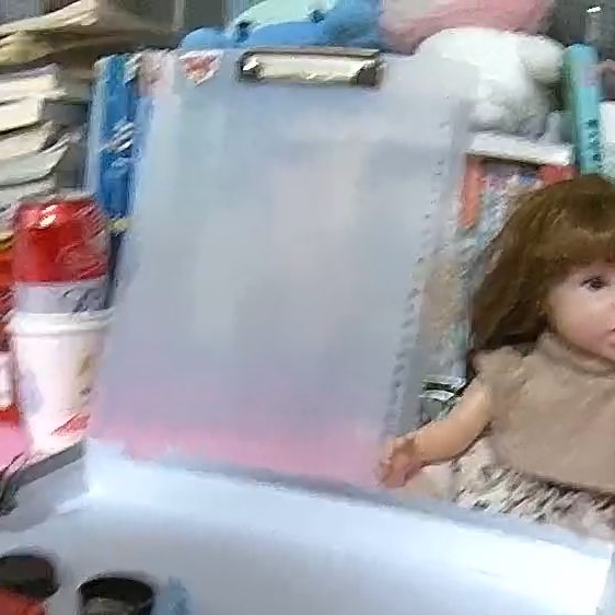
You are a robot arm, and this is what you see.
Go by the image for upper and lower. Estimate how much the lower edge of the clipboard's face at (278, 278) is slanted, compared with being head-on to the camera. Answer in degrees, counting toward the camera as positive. 17
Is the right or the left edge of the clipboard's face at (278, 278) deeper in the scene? The left edge
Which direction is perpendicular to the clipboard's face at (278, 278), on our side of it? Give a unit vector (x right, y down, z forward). [-0.29, -0.25, -0.92]
